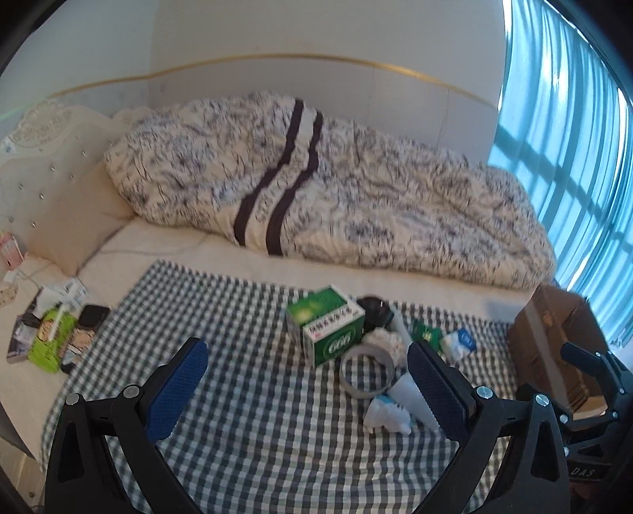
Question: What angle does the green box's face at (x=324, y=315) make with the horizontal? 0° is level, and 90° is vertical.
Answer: 5 deg

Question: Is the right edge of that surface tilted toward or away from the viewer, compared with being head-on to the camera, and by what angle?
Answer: 3 deg away from the viewer

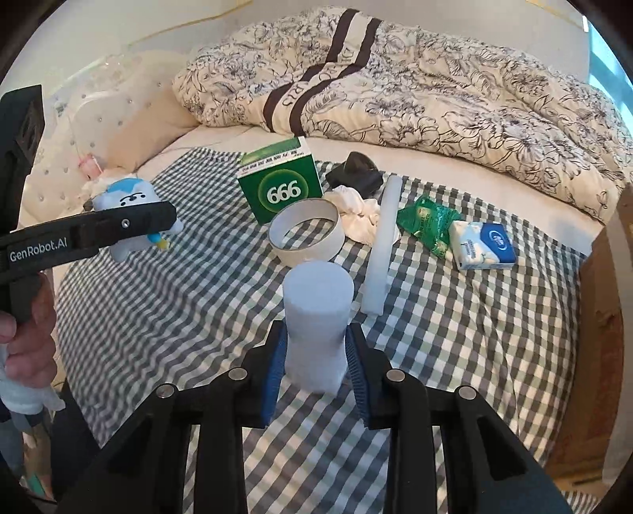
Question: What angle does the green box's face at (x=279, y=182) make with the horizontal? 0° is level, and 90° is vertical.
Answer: 84 deg

